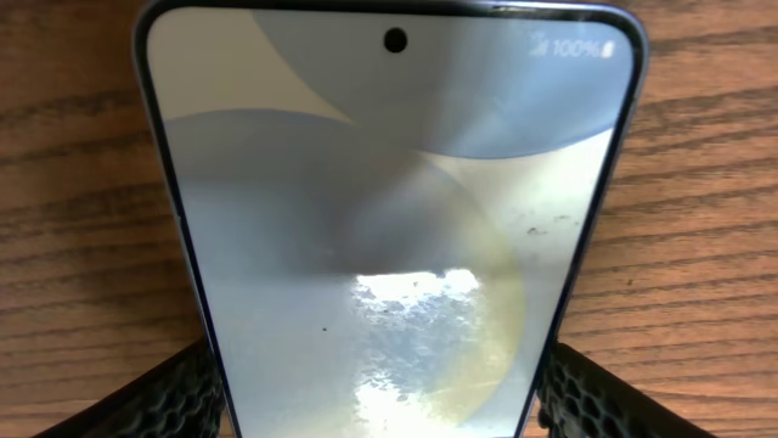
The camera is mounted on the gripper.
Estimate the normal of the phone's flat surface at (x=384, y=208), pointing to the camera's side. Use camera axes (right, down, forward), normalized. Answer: (0.03, 0.48, -0.88)
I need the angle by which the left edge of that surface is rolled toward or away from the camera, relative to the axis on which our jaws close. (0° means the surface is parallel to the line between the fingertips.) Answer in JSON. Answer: {"direction": "toward", "degrees": 2}
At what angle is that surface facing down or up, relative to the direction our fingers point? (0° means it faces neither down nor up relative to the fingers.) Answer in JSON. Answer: {"direction": "down", "degrees": 3}
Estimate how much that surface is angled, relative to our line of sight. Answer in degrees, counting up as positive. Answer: -27
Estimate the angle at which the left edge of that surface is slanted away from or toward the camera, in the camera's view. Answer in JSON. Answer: {"direction": "toward", "degrees": 1}
